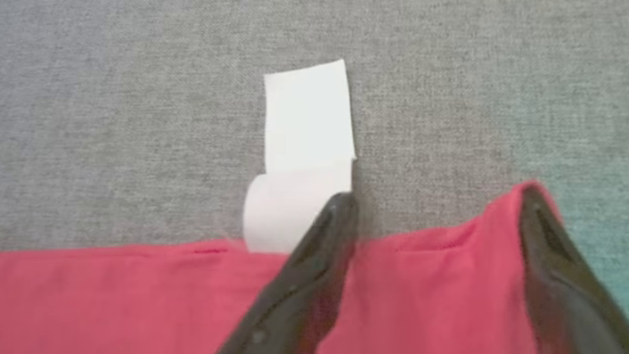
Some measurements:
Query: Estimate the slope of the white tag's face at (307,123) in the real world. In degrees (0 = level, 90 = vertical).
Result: 2 degrees
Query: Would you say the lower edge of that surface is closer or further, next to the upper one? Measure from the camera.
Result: closer
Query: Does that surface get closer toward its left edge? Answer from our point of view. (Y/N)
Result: N
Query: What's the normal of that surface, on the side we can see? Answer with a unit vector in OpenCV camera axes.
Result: (-0.32, -0.38, -0.87)
